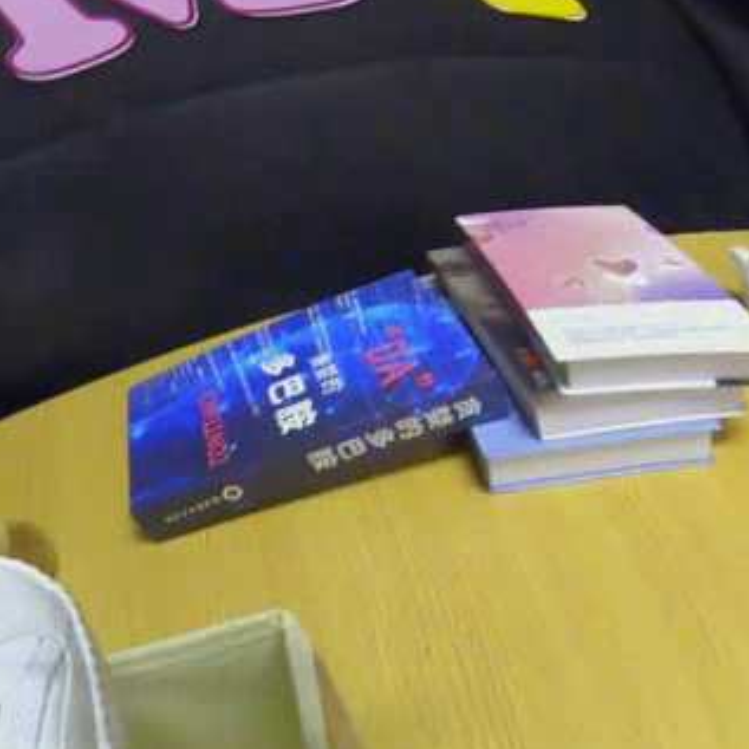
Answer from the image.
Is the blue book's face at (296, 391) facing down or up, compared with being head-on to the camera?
Up
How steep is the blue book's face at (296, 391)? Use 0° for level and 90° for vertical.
8 degrees
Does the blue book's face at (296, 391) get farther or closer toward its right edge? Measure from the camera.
Closer
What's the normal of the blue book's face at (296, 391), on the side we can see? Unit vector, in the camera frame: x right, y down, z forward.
(-0.36, -0.73, -0.58)
